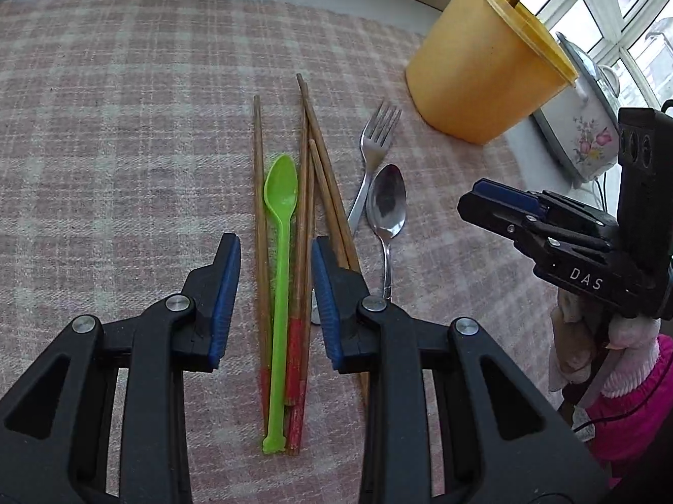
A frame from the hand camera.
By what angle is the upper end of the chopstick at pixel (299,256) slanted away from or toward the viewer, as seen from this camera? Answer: away by 21°
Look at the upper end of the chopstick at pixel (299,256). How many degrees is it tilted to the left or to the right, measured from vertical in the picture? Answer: right by 3°
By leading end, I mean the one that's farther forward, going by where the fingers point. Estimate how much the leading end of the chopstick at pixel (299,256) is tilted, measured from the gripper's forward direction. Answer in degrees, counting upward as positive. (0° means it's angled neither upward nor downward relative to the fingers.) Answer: 42
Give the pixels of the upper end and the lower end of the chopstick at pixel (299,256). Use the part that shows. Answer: (305,104) and (288,405)
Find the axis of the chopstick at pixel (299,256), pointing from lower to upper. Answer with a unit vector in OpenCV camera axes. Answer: [0.00, -0.96, 0.30]
